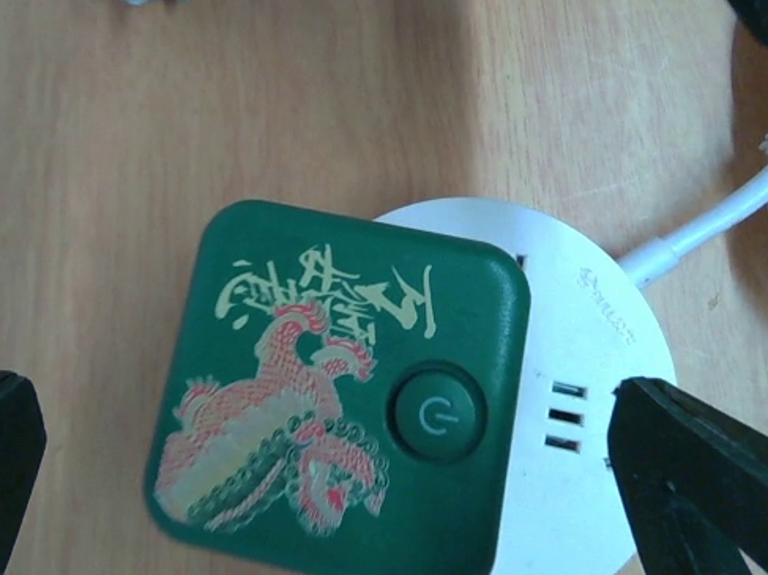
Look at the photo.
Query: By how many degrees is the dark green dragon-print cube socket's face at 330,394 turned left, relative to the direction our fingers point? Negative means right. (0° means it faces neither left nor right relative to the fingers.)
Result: 4
